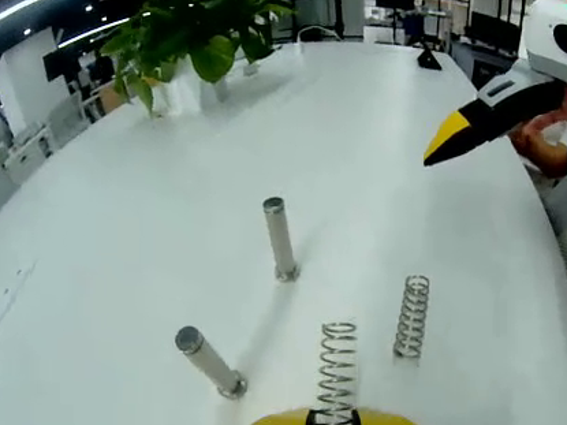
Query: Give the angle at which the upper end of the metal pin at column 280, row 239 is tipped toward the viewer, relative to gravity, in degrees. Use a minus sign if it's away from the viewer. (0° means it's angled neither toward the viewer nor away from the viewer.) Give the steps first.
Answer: Ends: upper column 272, row 197; lower column 289, row 281
Axis, lower to upper (right, down, forward): (-0.14, -0.78, -0.61)
Up: (-0.14, -0.78, -0.62)
Result: 0
